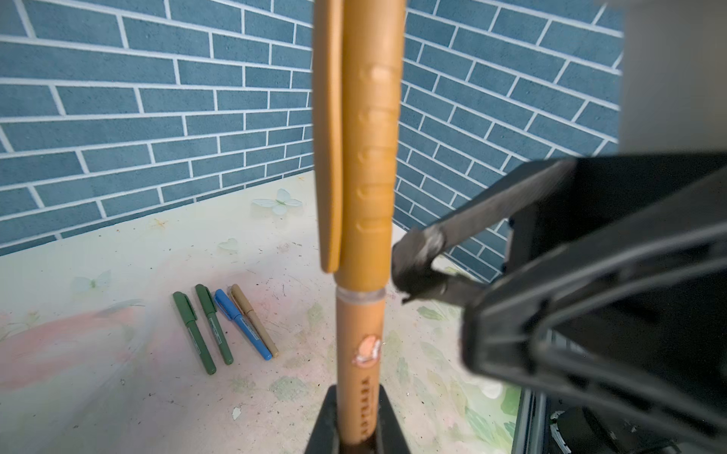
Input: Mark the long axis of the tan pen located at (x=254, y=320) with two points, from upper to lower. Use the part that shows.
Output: (x=231, y=286) and (x=277, y=355)
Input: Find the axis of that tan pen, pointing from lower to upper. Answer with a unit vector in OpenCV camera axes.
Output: x=-0.68, y=-0.60, z=0.41
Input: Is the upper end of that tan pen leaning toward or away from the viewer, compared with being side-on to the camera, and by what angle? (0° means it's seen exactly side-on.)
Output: away by 26 deg
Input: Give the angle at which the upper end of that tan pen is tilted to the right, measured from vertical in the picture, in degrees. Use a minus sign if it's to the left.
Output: -33
